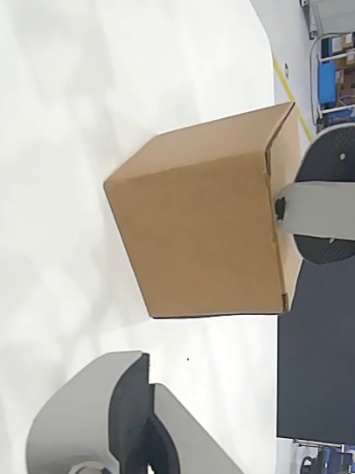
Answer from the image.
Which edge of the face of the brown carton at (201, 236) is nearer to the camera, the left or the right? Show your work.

Normal (right, down, forward): x=-0.31, y=0.42, z=-0.85
Result: Right

